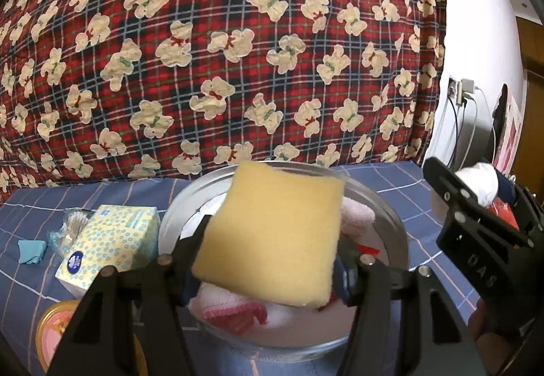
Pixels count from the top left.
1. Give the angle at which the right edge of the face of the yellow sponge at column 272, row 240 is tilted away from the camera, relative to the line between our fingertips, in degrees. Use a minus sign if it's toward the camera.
0
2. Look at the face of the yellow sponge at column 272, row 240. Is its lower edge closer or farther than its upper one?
closer
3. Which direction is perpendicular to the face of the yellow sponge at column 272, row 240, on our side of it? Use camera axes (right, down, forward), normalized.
[0.04, -0.58, -0.81]
